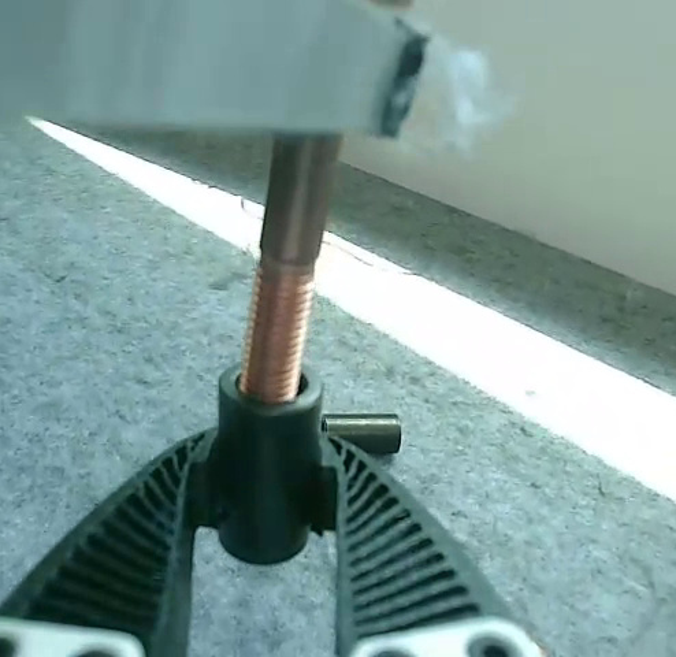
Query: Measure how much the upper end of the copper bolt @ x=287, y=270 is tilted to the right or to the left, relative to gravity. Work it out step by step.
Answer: Ends: upper x=311, y=131; lower x=264, y=402
Axis, lower to upper (right, down, forward): (0.19, -0.92, -0.35)
Up: (0.13, -0.80, -0.59)
Result: 4° to the right
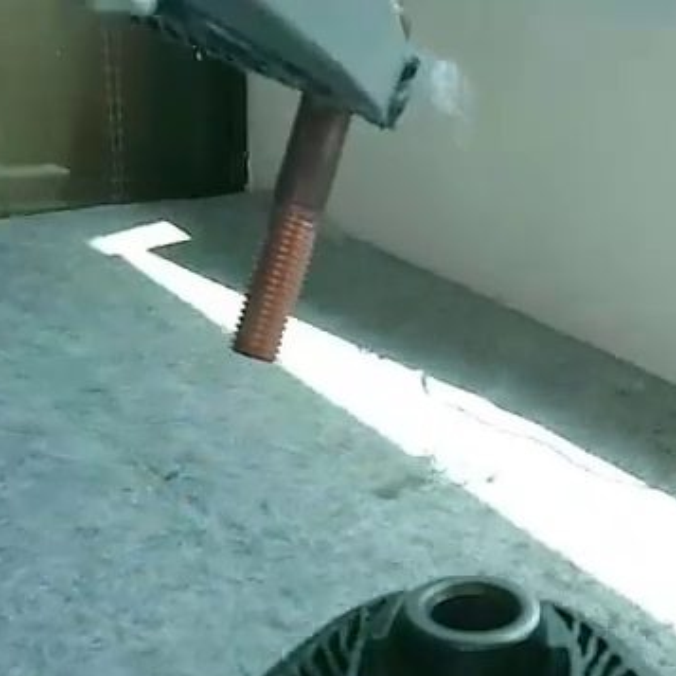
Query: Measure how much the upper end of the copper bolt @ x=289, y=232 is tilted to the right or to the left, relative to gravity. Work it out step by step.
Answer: Ends: upper x=326, y=101; lower x=253, y=357
Axis, lower to upper (right, down, forward): (0.28, -0.96, 0.07)
Up: (0.05, -0.91, -0.41)
Result: 17° to the right
